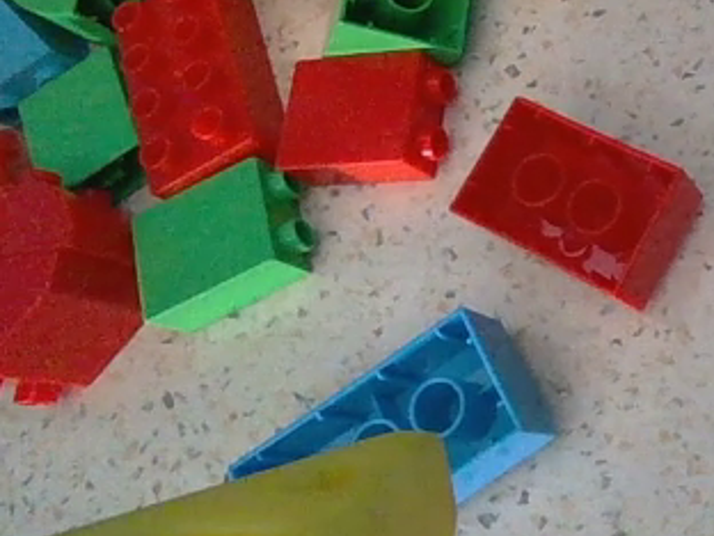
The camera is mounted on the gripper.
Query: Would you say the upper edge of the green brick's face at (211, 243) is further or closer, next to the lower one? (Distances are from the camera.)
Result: further
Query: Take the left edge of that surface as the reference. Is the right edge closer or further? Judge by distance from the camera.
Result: closer
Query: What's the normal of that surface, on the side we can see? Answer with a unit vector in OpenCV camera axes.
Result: [-0.54, -0.23, -0.81]
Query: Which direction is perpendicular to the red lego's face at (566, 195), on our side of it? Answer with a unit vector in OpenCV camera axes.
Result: [-0.53, -0.25, -0.81]
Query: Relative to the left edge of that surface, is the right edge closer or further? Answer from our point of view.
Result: closer
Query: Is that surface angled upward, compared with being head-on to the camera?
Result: yes
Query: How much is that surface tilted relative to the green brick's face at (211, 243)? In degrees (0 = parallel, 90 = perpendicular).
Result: 1 deg
